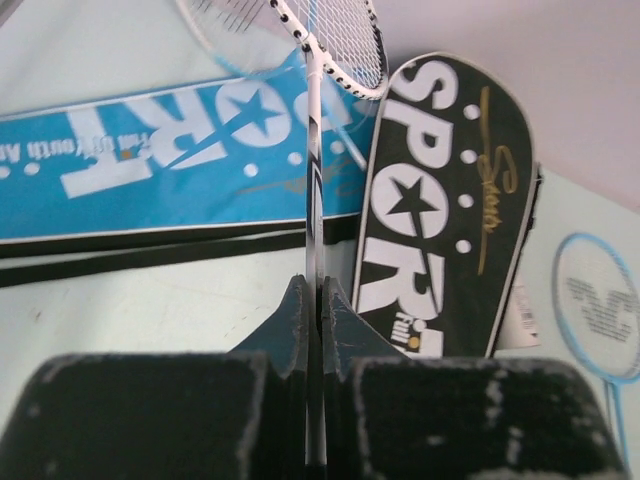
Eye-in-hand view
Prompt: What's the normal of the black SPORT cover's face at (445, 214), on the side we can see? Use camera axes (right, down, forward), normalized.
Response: x=0.26, y=-0.28, z=-0.92

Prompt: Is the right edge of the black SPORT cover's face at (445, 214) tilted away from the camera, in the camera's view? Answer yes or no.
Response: Yes.

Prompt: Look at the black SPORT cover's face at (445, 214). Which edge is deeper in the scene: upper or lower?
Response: Upper.

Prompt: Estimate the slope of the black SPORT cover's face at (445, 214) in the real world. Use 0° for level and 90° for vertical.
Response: 8°.

